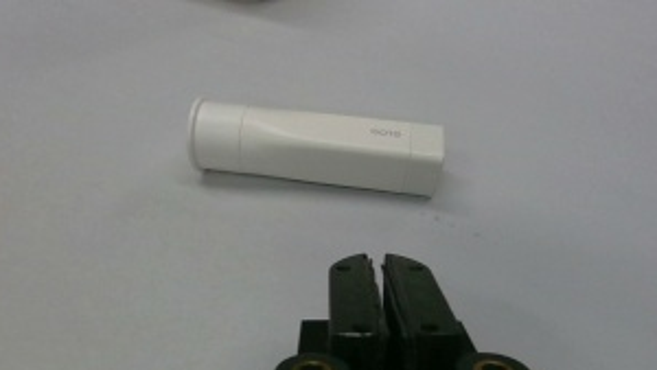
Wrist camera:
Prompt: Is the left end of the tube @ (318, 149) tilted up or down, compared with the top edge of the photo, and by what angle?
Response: 7 degrees up

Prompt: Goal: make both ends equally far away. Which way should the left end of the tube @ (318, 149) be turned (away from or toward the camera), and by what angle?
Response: turn it 7 degrees toward the camera

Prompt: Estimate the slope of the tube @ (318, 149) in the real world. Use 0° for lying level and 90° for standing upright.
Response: 2 degrees

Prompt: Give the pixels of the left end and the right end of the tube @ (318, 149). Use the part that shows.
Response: (188, 134) and (443, 164)

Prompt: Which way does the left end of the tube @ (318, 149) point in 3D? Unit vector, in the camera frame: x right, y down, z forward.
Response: x=-0.99, y=-0.12, z=0.08

